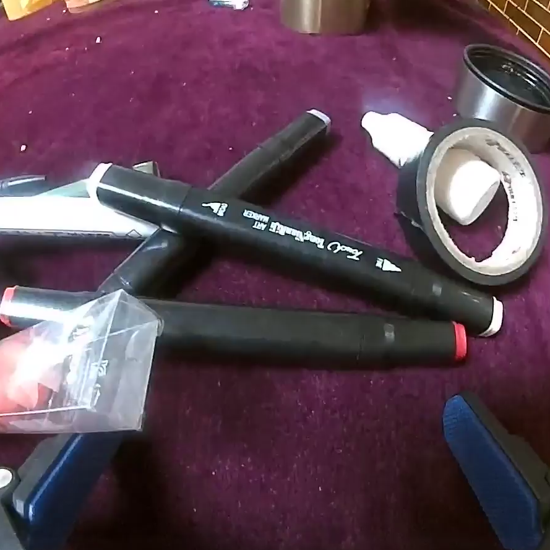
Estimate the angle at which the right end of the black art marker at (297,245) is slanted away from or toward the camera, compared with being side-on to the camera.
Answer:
0°
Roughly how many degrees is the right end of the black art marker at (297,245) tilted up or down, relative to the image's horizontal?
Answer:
19° down
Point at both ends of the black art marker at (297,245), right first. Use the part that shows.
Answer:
(502,321) and (89,179)
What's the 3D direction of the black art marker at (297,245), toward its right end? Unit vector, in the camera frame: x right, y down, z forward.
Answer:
x=0.95, y=0.33, z=-0.03
